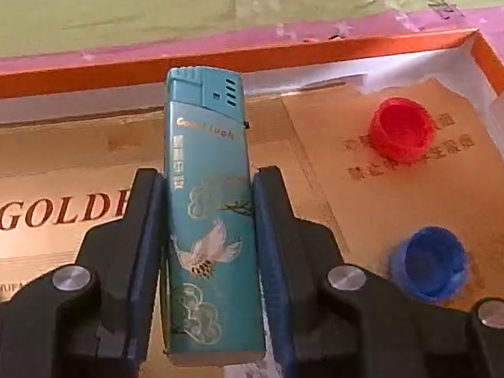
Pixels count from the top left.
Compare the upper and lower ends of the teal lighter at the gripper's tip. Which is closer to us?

lower

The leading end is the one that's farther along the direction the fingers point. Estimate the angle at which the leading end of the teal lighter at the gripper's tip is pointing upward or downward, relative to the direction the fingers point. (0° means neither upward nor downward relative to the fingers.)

up by 30 degrees

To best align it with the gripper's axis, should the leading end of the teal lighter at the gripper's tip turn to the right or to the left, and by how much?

turn it right by 1 degree

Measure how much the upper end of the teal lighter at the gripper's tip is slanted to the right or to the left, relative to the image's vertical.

left by 1 degree

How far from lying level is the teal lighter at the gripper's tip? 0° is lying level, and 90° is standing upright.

2 degrees

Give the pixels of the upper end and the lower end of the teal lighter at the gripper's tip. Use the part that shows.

<206, 65> and <211, 366>

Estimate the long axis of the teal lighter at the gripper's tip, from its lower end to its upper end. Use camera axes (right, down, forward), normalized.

[-0.07, -0.87, 0.48]

